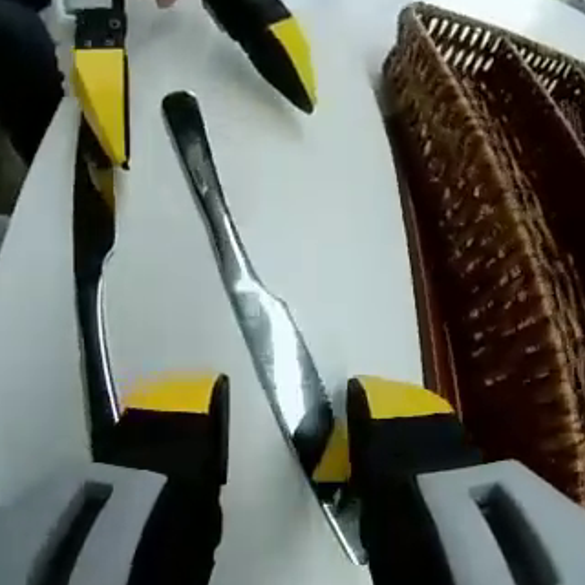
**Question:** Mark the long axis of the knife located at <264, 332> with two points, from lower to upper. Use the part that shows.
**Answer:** <368, 559> and <175, 92>

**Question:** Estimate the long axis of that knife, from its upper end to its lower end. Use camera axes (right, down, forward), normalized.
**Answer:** x=0.39, y=0.87, z=-0.30

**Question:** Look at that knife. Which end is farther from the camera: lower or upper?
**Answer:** Upper

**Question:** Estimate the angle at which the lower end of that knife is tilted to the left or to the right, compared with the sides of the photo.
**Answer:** Right by 22 deg

